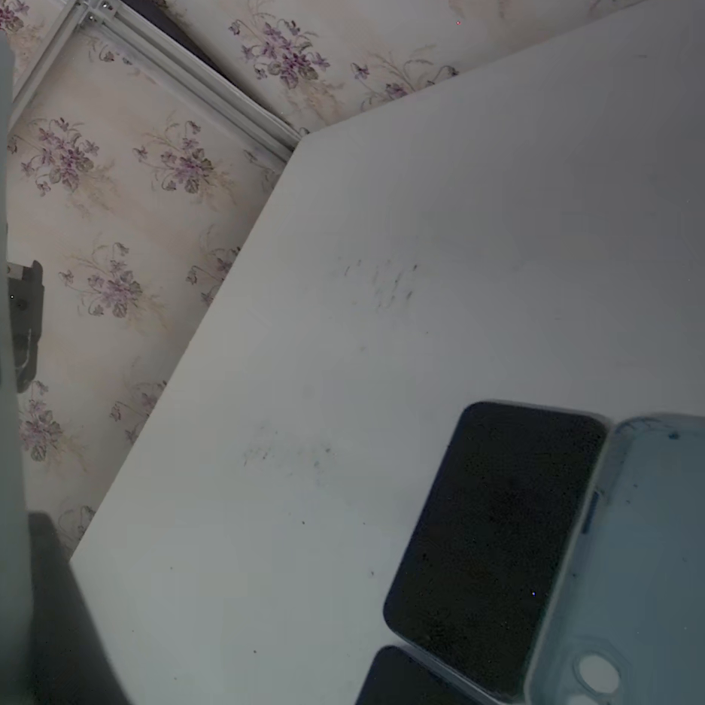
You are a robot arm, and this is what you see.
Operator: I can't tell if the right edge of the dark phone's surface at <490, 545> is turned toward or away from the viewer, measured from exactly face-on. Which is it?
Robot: Toward
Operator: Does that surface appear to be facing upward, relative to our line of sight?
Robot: Yes
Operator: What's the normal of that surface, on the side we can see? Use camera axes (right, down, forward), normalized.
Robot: (-0.61, -0.51, -0.61)
